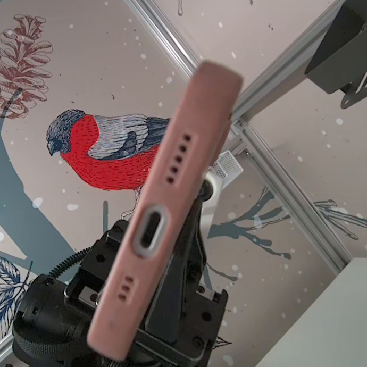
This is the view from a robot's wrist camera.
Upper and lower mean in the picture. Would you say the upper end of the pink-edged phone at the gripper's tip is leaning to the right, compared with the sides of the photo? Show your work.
Ends: upper (226,68); lower (98,352)
Result: Yep
